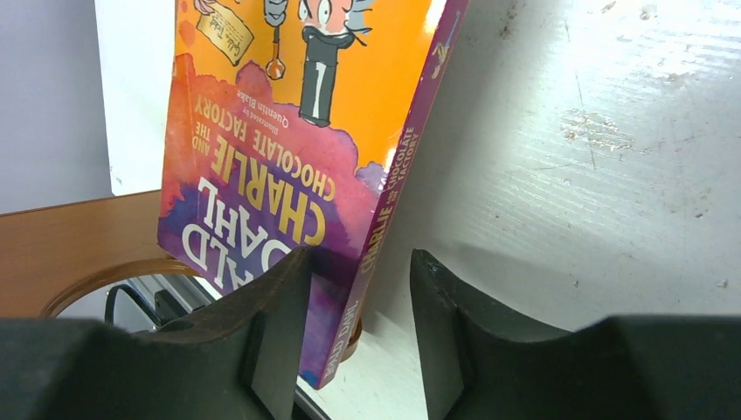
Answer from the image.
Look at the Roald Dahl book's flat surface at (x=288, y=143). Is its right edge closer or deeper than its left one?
closer
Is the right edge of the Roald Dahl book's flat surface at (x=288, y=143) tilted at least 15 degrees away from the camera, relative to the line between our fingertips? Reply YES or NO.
NO
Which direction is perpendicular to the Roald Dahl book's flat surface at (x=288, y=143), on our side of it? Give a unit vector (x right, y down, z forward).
(-0.55, 0.17, -0.82)
